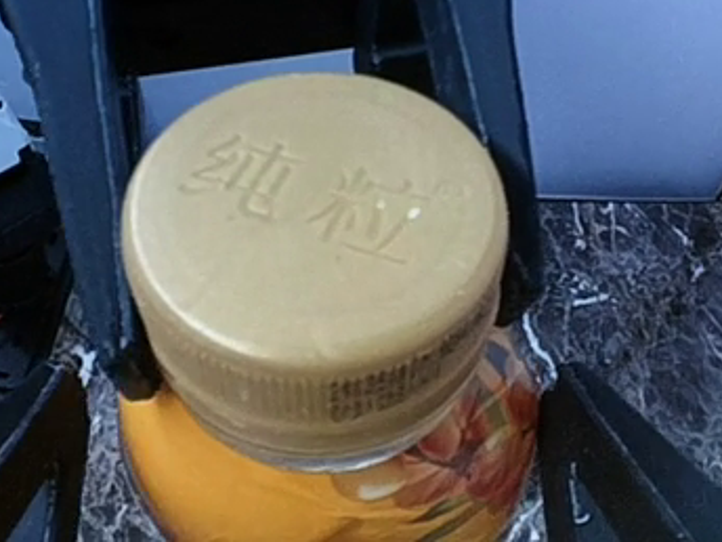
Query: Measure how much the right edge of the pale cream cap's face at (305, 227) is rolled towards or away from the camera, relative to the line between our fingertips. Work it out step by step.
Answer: Normal (right, down, forward): x=0.02, y=-0.53, z=-0.85
Line between the fingertips: x=1.00, y=-0.01, z=0.06
Result: 1° towards the camera
